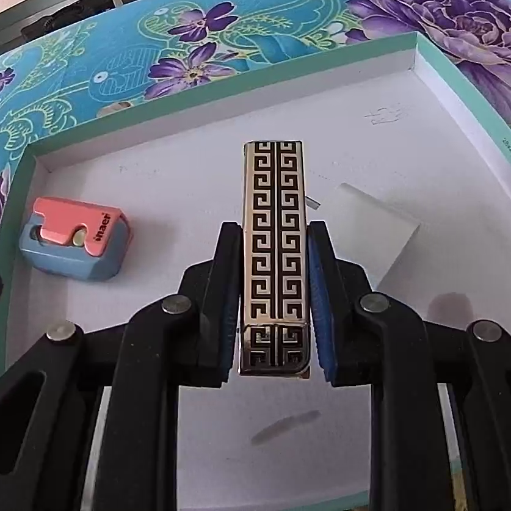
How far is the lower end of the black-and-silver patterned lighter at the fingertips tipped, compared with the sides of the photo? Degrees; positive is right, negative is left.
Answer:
0
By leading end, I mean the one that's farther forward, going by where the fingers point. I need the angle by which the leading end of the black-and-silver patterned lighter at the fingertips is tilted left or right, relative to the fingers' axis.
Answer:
right by 1°
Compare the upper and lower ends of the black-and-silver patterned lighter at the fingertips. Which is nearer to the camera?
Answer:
lower
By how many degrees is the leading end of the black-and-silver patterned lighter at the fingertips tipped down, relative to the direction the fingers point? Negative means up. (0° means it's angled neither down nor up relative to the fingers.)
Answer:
-36
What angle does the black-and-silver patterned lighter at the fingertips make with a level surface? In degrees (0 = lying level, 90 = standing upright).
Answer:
3°
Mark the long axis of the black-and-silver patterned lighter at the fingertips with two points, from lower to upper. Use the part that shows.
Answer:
(274, 376) and (274, 141)
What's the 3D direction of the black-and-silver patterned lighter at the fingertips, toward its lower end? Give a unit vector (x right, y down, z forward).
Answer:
(-0.03, 0.93, -0.36)
